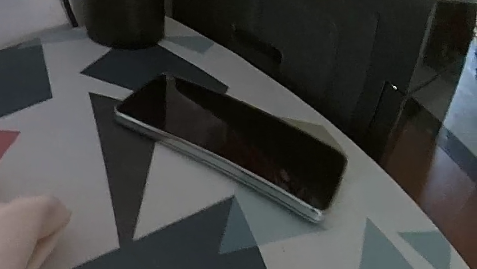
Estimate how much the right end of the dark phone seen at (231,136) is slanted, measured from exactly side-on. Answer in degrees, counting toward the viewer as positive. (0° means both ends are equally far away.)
17
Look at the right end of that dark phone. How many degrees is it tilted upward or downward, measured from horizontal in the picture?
26 deg downward.
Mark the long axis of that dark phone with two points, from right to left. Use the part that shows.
(336,193) and (120,90)
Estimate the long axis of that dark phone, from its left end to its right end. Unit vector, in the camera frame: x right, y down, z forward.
x=0.89, y=0.38, z=-0.25
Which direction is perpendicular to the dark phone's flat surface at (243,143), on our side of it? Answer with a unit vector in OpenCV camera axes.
x=0.17, y=-0.79, z=-0.59
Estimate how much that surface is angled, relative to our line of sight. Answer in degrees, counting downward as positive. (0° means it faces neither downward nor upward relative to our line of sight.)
-52
